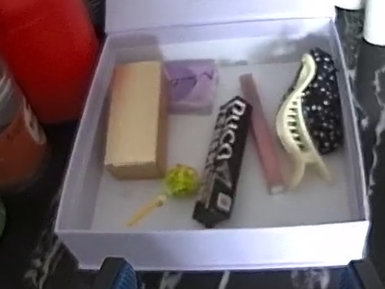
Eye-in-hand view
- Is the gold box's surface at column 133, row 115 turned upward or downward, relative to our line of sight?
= up
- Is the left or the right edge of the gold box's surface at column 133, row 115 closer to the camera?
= right
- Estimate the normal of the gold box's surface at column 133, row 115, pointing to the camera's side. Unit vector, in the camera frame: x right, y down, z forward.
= x=-0.16, y=-0.43, z=-0.89
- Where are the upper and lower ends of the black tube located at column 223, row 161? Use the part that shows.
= column 240, row 95 and column 207, row 228
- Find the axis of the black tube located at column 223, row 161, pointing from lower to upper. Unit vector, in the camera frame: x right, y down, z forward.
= x=0.24, y=-0.79, z=0.56
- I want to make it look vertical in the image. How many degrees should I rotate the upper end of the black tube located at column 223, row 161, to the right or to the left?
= turn it 14 deg left
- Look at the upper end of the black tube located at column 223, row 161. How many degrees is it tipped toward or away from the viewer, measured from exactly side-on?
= 34 deg away
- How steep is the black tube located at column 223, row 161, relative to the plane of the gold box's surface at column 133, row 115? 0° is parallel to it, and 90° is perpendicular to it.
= 11 deg
